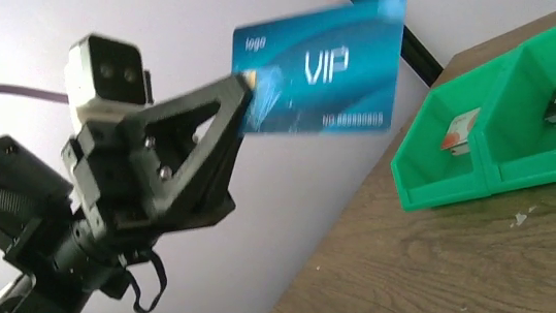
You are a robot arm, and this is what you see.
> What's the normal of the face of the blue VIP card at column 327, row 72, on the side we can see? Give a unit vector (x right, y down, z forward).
(-0.50, -0.01, -0.86)
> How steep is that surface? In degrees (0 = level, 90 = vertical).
55°
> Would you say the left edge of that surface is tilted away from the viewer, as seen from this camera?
yes
